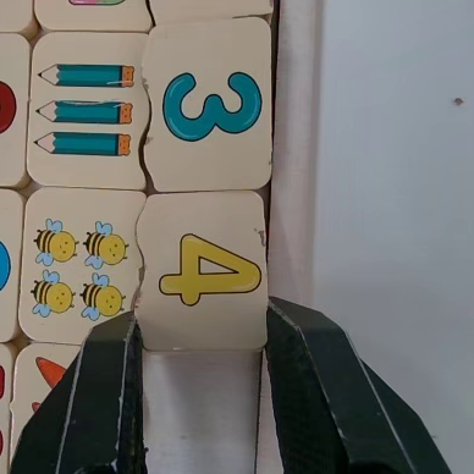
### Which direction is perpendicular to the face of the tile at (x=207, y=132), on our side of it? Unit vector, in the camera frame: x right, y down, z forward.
[0.02, -0.05, -1.00]

